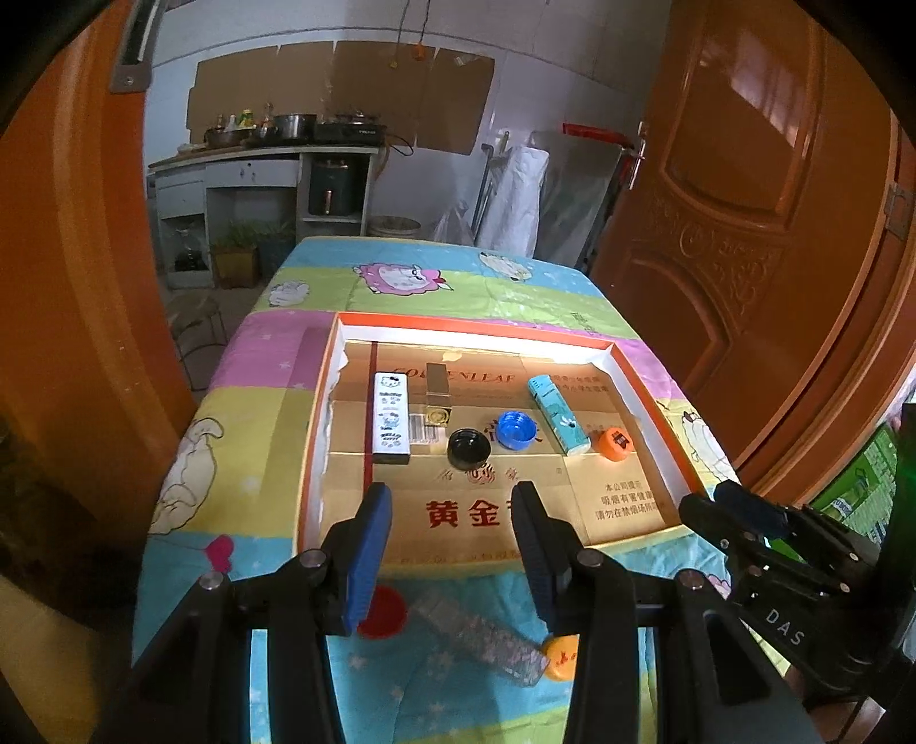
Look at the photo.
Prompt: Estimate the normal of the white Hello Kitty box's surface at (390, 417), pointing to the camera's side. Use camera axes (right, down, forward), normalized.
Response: [0.21, -0.72, -0.66]

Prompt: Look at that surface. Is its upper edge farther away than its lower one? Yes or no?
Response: Yes.

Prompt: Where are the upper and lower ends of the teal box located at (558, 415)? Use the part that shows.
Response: (534, 376) and (582, 455)

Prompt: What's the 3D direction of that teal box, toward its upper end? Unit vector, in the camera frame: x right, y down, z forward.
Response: [-0.31, -0.68, 0.67]

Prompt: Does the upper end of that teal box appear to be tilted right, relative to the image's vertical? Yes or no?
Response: No.

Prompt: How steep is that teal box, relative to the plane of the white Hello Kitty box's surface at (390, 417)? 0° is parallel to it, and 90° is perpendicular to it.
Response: 1°.

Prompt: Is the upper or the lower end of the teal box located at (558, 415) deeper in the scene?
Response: Upper.

